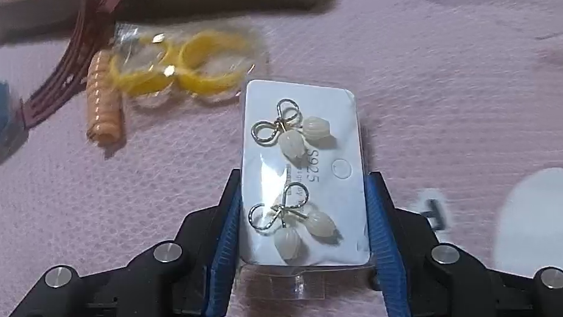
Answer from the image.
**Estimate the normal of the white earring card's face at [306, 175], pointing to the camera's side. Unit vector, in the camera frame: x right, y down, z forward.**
[0.01, -0.41, -0.91]

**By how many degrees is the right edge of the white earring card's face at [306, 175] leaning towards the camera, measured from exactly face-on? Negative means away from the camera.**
-4

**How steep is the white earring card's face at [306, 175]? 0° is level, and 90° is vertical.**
12 deg.

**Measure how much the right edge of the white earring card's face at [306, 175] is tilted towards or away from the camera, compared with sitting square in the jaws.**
3 deg away.

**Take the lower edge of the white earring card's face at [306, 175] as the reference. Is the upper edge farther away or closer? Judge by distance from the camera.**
Farther away.

